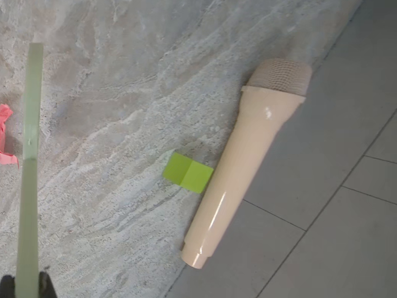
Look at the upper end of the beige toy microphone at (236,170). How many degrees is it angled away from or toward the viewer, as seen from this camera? 11° toward the viewer
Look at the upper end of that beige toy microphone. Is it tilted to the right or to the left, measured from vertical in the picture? to the right
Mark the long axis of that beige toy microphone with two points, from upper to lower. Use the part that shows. (291,60) and (190,265)
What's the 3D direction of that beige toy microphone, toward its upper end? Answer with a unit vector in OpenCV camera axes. (0.35, -0.92, -0.16)
